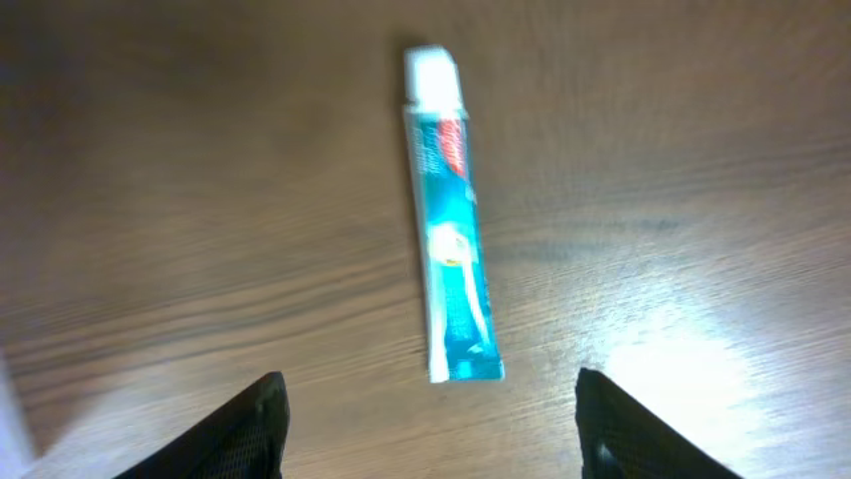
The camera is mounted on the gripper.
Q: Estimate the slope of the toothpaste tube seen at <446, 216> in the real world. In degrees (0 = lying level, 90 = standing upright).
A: 3°
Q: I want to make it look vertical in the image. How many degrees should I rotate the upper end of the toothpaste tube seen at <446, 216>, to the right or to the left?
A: Turn it 8° right
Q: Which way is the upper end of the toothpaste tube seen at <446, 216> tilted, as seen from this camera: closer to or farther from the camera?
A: Closer
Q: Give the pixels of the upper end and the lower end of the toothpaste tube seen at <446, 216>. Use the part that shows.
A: <423, 47> and <468, 382>
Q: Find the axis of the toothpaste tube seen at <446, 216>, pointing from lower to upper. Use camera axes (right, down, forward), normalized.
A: x=-0.14, y=-0.96, z=-0.25
